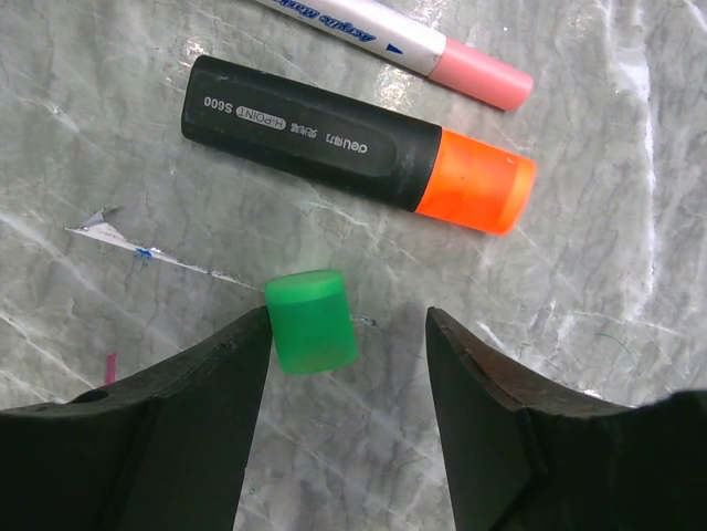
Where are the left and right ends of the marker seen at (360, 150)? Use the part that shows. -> (185, 95) and (525, 202)
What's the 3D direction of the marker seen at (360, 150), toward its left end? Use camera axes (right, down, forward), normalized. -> [-0.96, -0.27, -0.12]
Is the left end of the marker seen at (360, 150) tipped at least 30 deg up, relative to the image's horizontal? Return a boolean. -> false
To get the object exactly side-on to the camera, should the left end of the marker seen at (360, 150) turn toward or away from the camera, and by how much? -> turn it away from the camera by 4 deg
